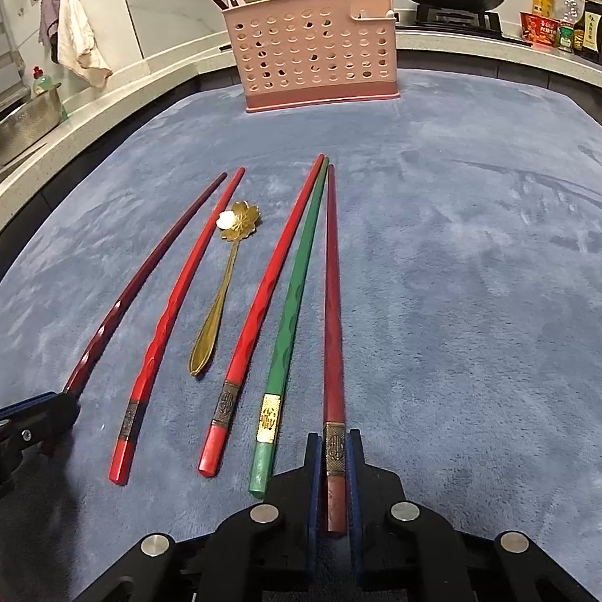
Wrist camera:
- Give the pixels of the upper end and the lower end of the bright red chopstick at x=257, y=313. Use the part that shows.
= x=322, y=154 and x=205, y=476
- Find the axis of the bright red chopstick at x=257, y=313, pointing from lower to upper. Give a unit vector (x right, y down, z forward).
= [0.21, -0.75, 0.63]
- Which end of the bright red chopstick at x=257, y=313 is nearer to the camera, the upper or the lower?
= the lower end
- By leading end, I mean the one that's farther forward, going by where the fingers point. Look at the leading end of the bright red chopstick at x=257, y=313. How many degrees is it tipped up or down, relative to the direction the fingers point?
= 44 degrees up
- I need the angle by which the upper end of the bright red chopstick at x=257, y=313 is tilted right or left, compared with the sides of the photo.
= 20 degrees right
